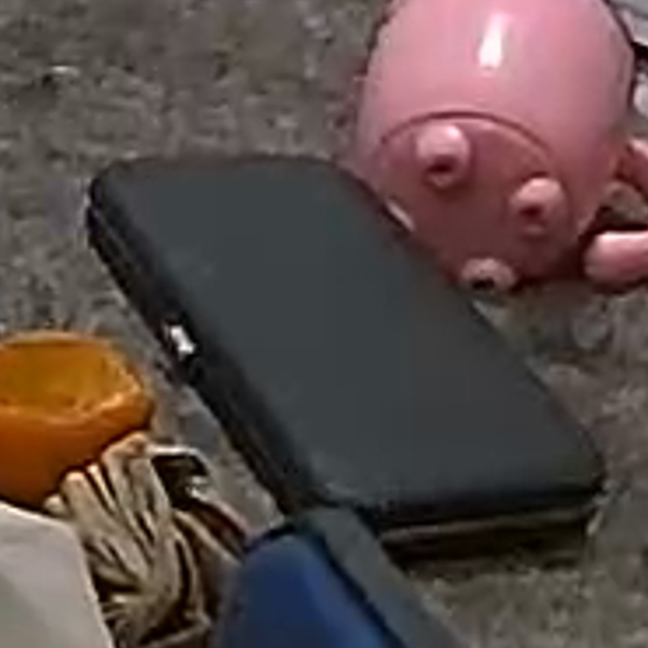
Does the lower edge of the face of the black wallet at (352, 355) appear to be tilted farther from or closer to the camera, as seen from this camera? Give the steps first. Normal (right, down, forward): [0.23, -0.84, -0.49]
Result: Closer
